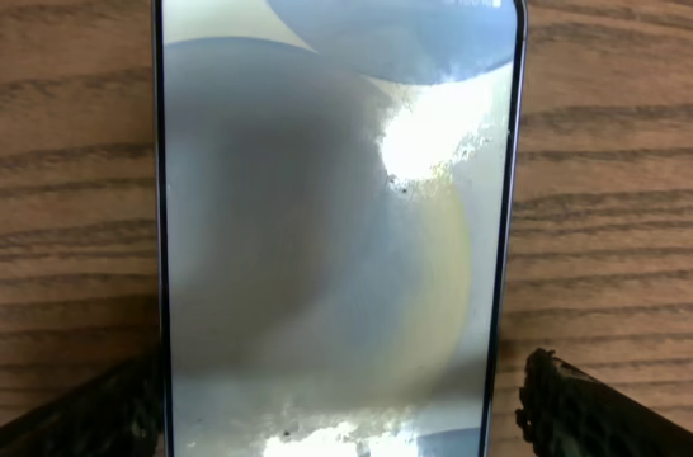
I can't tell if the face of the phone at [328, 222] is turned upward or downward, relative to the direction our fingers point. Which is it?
Up.

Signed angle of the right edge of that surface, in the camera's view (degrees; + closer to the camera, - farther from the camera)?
-2

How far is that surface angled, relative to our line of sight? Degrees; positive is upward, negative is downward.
-8

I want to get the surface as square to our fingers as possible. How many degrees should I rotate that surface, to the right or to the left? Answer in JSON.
{"turn": "left", "degrees": 6}

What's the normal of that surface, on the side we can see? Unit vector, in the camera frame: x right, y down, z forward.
x=0.08, y=0.15, z=-0.99

